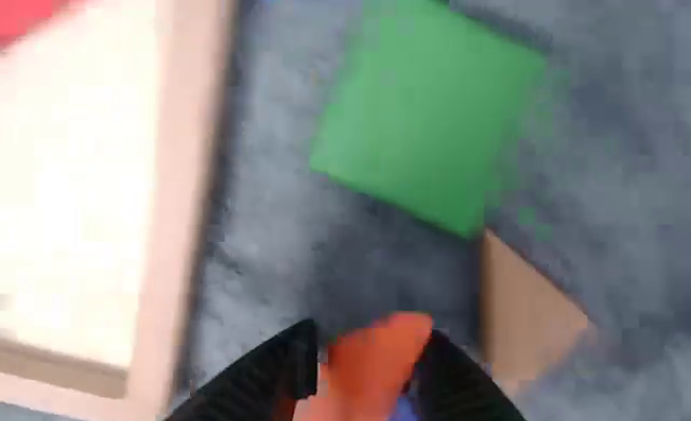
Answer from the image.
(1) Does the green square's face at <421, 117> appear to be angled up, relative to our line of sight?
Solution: No.
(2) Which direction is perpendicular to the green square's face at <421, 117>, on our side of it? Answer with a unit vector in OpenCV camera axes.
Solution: [-0.04, 0.34, -0.94]
